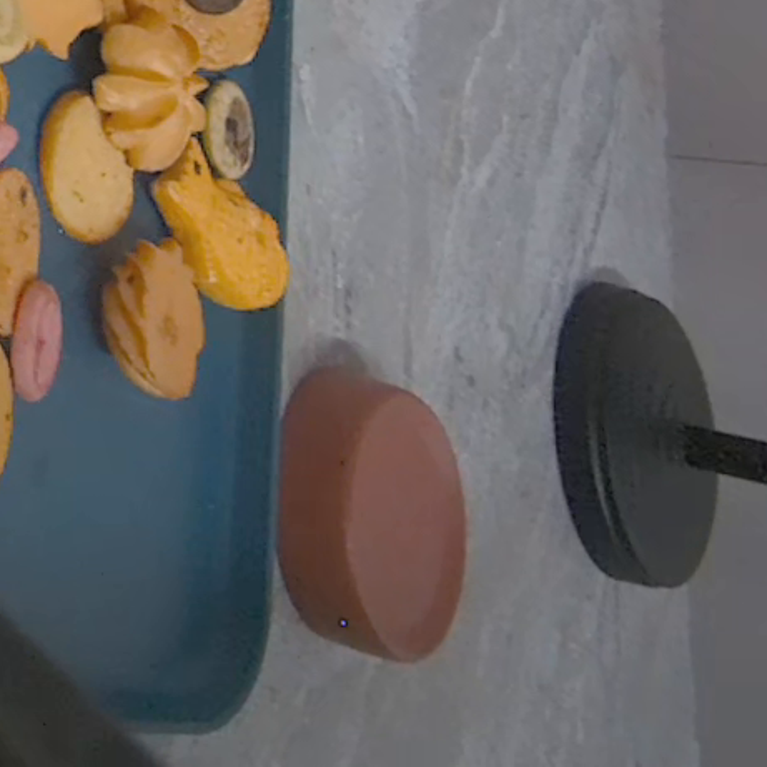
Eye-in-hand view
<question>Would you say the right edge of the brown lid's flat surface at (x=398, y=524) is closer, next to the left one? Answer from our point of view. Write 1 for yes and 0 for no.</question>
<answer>0</answer>
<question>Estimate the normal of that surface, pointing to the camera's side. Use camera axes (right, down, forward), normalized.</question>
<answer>[0.92, 0.13, -0.36]</answer>
